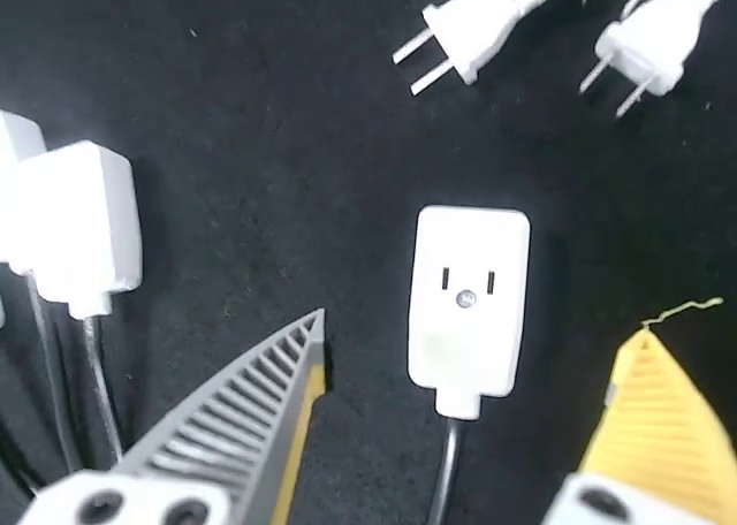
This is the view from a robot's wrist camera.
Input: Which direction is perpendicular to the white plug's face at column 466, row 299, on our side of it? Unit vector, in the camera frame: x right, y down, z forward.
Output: x=-0.22, y=-0.07, z=-0.97
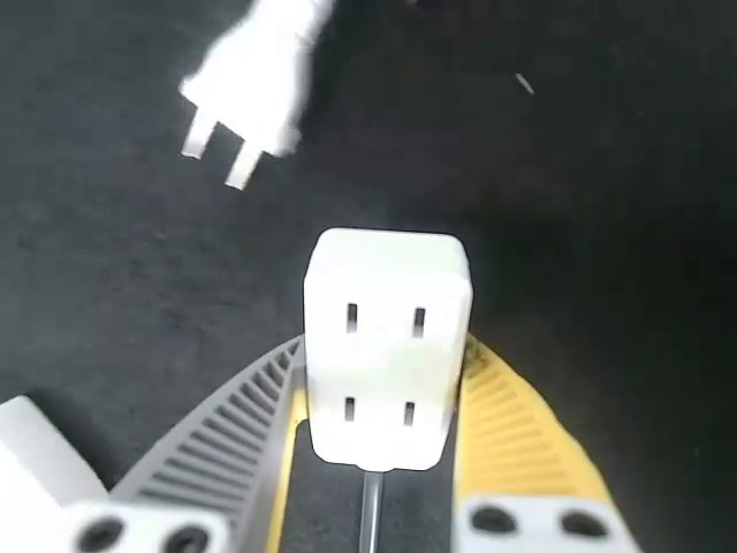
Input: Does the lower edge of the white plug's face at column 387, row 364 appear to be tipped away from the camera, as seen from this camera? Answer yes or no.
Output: yes
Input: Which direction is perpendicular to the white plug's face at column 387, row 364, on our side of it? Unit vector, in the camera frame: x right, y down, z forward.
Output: x=-0.09, y=0.50, z=-0.86
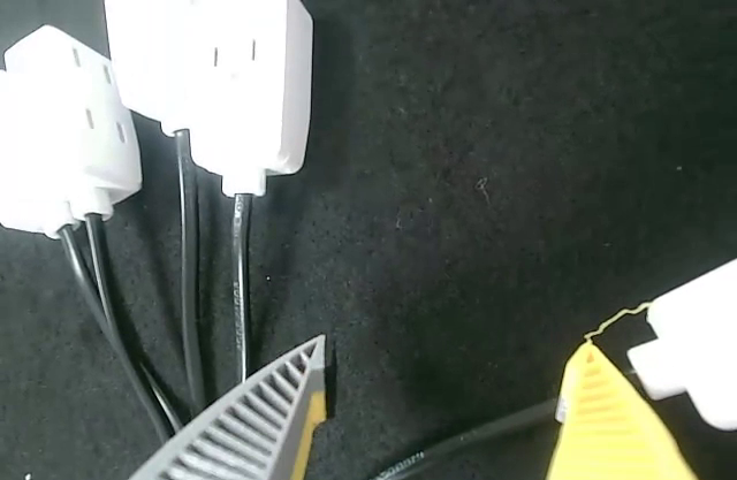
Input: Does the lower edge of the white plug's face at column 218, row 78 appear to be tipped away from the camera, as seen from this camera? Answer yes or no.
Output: no
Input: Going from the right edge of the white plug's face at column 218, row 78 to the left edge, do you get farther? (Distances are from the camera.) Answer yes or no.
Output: yes
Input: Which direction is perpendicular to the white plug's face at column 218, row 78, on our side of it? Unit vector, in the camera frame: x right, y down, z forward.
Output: x=-0.31, y=-0.08, z=-0.95
